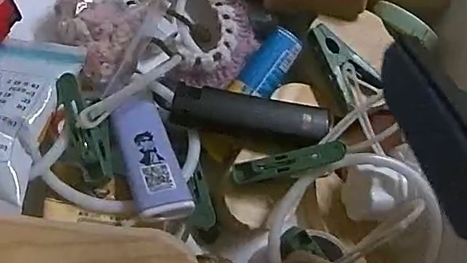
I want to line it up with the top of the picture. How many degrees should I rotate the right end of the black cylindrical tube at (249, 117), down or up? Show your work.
Ends: right (331, 129); left (168, 101)
Result: turn it up by 10 degrees
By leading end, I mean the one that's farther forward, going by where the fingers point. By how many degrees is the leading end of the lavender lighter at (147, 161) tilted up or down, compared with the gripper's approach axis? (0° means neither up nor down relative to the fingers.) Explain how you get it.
Ends: upper (126, 99); lower (170, 221)
Axis, lower to upper (right, down, forward): (-0.39, -0.74, 0.55)
Fingers: (-0.10, -0.66, 0.74)
Result: up by 10 degrees
